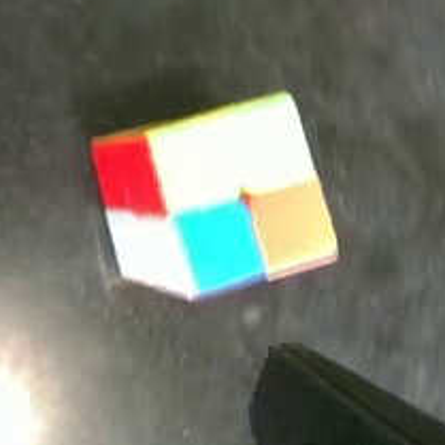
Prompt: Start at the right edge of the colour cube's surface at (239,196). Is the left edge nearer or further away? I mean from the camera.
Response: nearer

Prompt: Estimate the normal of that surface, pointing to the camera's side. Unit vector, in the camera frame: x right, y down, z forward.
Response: (0.50, -0.01, -0.87)

